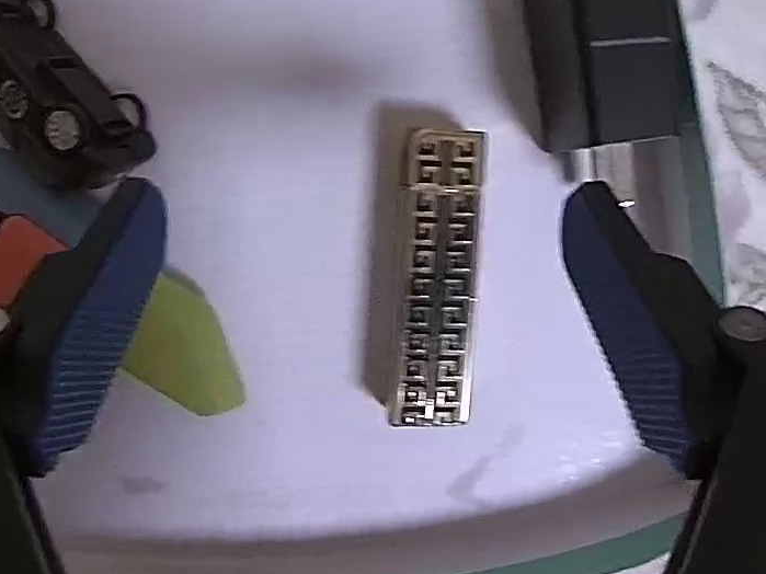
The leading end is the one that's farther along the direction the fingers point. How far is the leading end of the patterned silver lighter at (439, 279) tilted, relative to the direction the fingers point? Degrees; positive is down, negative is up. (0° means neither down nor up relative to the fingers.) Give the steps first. Ends: upper (445, 127); lower (429, 429)
Axis, lower to upper (right, down, forward): x=0.05, y=-0.99, z=-0.12
Fingers: x=-0.04, y=-0.62, z=0.78
Result: -58
